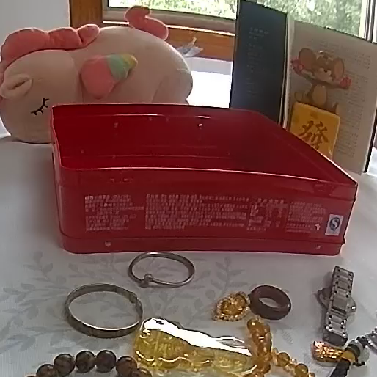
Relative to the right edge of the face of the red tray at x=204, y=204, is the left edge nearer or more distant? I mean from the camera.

nearer

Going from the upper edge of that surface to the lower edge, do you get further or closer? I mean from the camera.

further

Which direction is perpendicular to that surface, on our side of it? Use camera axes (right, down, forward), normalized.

[0.27, 0.37, -0.89]

